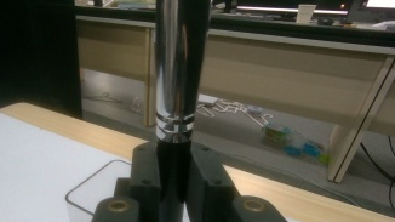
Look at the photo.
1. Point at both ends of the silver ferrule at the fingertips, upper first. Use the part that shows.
[183, 0] and [174, 142]
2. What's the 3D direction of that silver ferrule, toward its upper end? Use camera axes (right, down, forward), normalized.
x=0.09, y=-0.90, z=-0.43
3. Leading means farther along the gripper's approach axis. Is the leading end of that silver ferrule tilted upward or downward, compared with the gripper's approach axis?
Down
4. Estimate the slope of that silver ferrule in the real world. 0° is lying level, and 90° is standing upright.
87 degrees
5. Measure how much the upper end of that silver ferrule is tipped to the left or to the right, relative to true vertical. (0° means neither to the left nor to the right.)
Left by 2 degrees
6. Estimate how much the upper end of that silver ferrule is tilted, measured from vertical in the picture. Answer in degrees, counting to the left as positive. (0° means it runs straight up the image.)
-4
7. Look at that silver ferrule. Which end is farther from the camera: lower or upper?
Lower
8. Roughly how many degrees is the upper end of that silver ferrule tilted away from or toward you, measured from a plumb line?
Toward by 2 degrees
